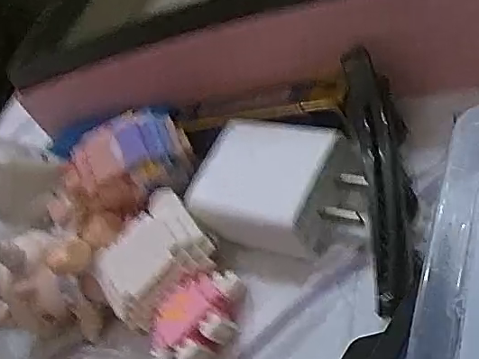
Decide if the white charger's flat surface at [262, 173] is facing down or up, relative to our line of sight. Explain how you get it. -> Normal (right, down, forward): (-0.51, -0.56, -0.65)
Result: up
